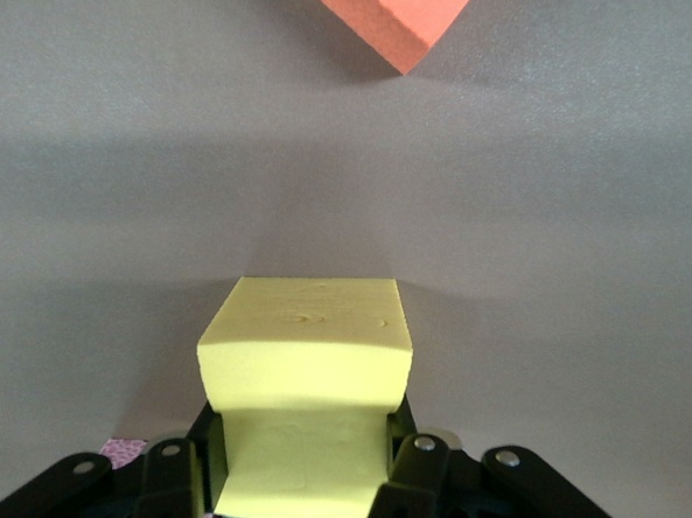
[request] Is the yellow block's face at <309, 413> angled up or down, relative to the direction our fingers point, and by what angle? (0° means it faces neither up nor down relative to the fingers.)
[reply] 7° down.
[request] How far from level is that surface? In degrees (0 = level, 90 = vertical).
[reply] 1°.
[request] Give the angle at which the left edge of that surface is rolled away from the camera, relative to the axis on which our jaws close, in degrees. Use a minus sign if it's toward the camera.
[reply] 2
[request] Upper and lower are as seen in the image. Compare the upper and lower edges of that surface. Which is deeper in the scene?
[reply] The lower edge.
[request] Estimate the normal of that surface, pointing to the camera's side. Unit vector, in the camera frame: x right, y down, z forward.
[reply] (0.00, 0.28, -0.96)
